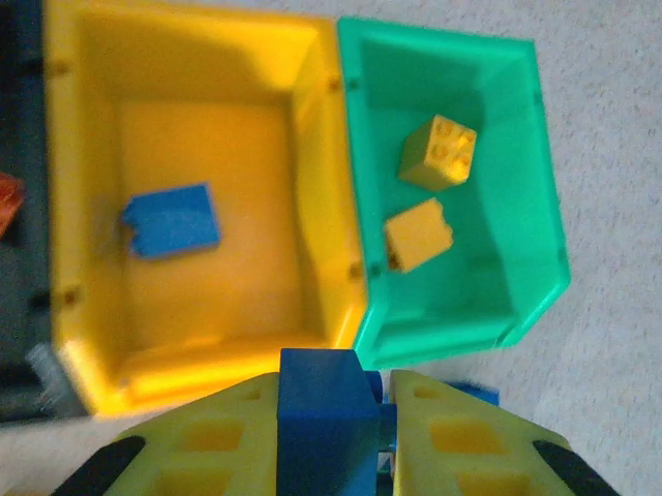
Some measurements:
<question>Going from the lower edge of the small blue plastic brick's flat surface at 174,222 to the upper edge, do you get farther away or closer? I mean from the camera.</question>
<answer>Farther away</answer>
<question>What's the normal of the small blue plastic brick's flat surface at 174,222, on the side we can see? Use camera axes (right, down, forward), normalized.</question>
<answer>[0.31, -0.10, -0.95]</answer>
